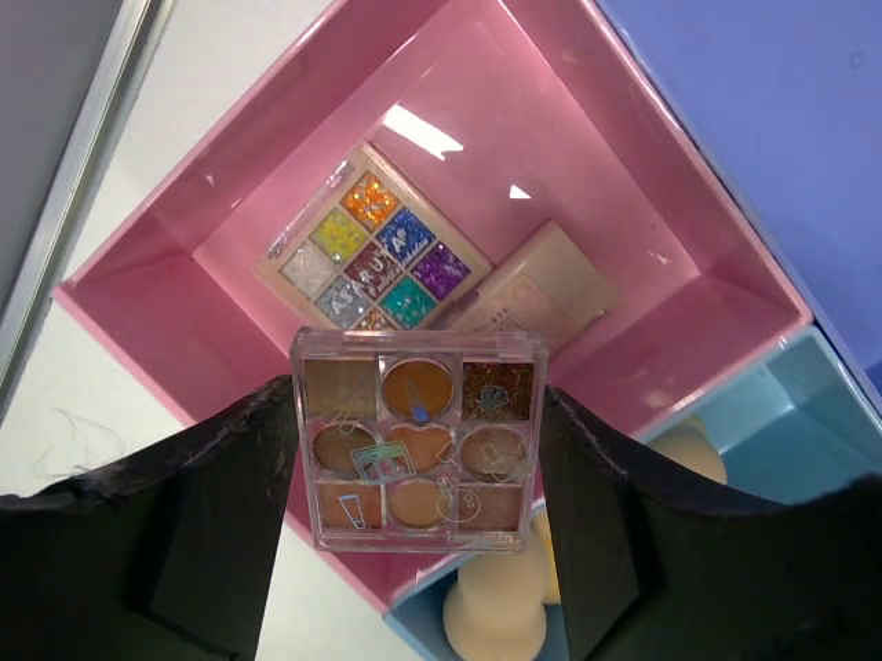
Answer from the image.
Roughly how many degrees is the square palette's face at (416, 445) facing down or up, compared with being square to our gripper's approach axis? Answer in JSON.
{"direction": "up", "degrees": 30}
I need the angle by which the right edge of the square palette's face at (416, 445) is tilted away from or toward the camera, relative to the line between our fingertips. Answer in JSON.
{"direction": "none", "degrees": 0}
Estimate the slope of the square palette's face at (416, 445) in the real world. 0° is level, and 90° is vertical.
6°
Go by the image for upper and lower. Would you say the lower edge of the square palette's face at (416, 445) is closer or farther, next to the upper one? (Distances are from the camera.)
Farther
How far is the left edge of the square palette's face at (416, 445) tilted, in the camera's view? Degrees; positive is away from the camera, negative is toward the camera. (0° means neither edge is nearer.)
3
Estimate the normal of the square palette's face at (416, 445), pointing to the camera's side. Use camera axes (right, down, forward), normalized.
(-0.01, 0.35, -0.94)
